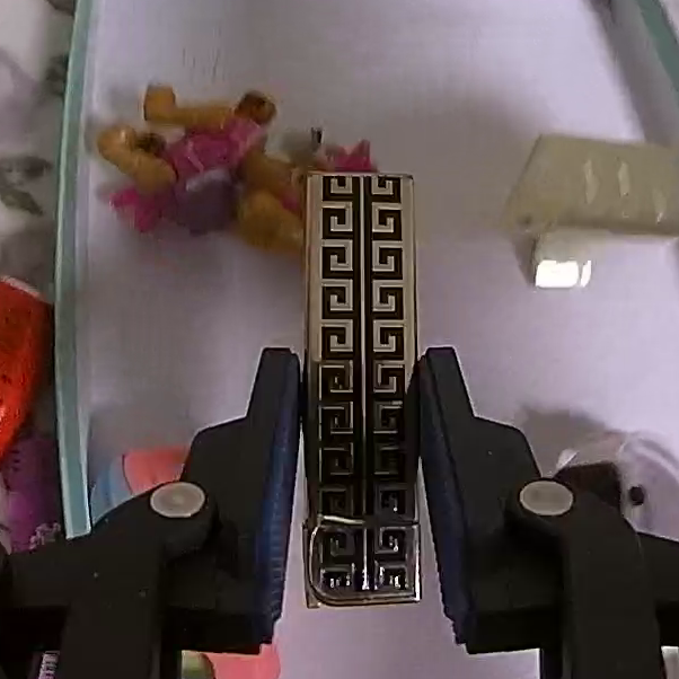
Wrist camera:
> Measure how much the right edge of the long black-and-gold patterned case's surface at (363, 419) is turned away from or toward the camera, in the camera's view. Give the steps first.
Normal (right, down, forward): (0.04, -0.10, -0.99)
Result: 4 deg away
